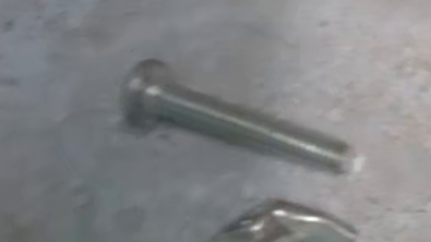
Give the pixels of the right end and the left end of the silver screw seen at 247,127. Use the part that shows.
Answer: 355,163 and 122,85
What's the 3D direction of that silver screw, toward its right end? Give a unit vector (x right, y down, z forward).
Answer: x=0.80, y=0.27, z=-0.54
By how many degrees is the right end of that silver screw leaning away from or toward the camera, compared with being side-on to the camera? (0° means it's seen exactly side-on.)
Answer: 31 deg toward.
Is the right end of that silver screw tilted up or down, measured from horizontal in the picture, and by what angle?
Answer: 18 deg down.
